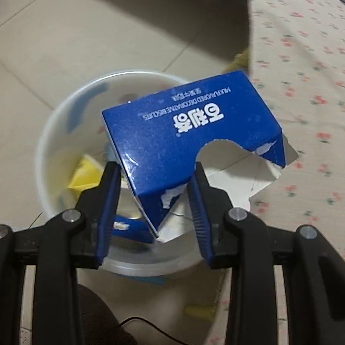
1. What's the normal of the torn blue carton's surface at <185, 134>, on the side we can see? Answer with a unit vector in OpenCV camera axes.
[0.14, -0.25, -0.96]
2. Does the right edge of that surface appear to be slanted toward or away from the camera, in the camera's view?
Away.
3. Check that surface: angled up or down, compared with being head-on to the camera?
Up.
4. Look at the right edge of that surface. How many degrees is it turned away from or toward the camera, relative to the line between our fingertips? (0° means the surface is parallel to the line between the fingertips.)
Away by 3 deg.
